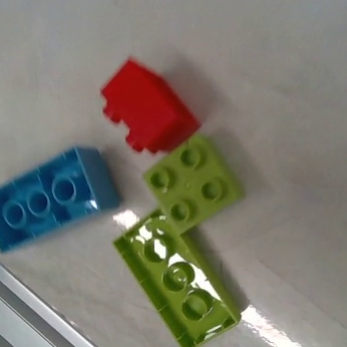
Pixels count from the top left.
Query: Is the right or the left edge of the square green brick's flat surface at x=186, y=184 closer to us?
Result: right
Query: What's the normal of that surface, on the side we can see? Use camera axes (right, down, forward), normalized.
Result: (-0.34, -0.01, -0.94)
